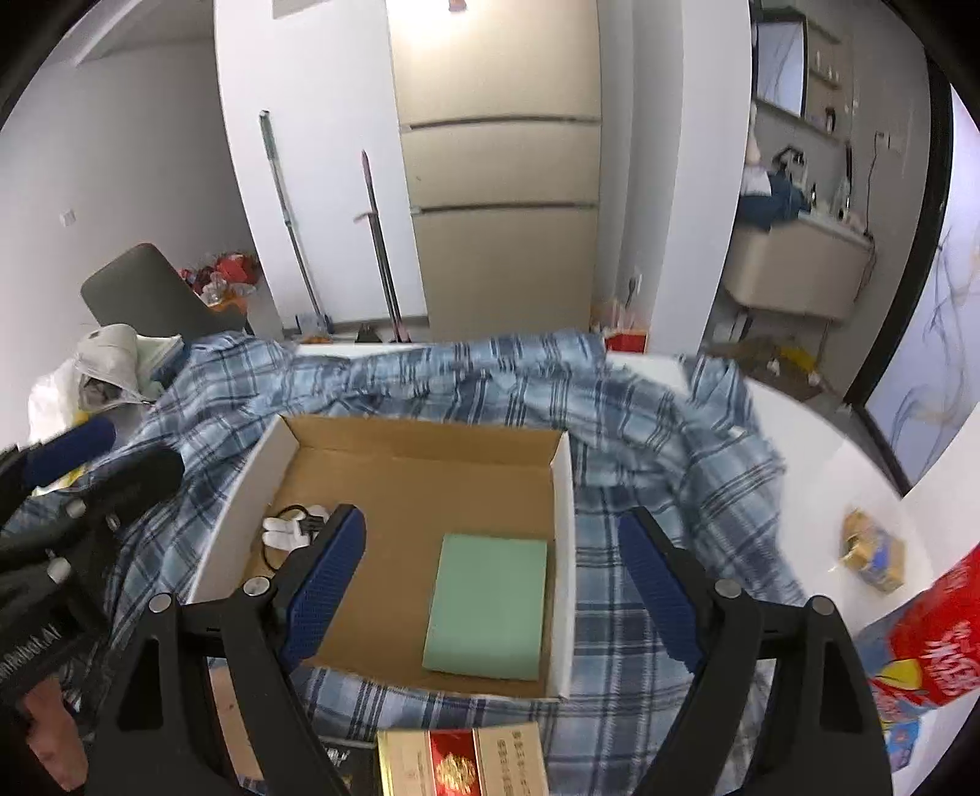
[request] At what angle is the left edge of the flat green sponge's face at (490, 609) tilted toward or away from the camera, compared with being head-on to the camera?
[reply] 1° away.
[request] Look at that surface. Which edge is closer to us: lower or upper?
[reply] Lower.
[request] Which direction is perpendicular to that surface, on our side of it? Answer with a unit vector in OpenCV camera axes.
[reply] x=-0.01, y=-0.68, z=-0.73
